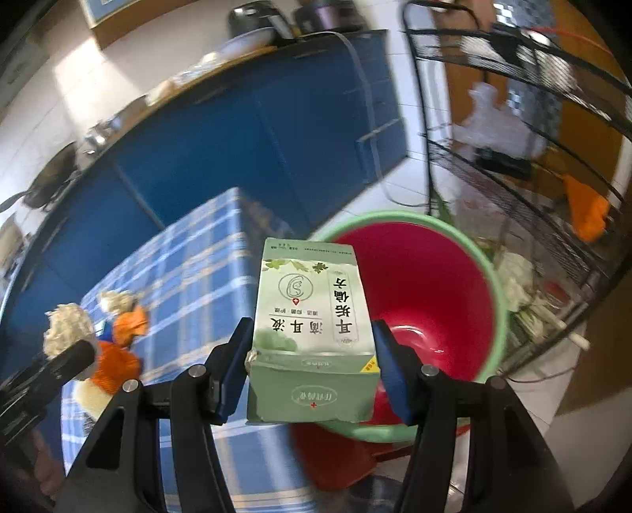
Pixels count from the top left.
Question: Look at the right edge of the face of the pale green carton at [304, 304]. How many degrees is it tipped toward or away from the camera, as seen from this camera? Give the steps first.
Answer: Normal (right, down, forward): x=0.14, y=-0.72, z=-0.68
Result: 7 degrees away

